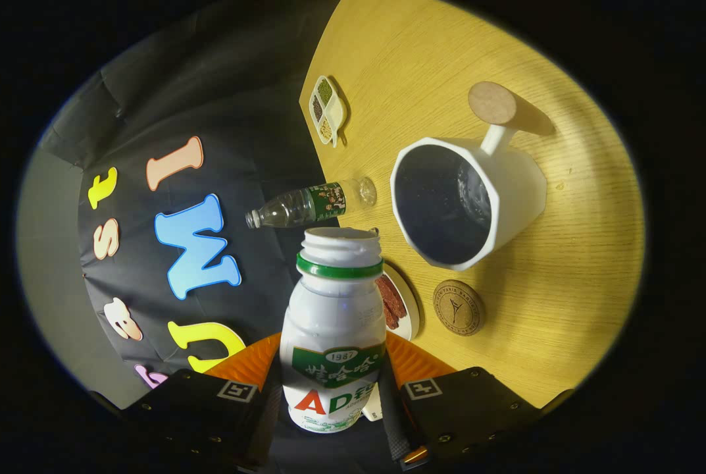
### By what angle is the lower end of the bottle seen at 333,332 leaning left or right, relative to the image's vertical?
6 degrees left

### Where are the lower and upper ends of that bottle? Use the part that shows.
321,432 and 344,227

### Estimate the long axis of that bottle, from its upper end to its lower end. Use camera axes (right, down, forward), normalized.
(-0.08, 1.00, -0.02)

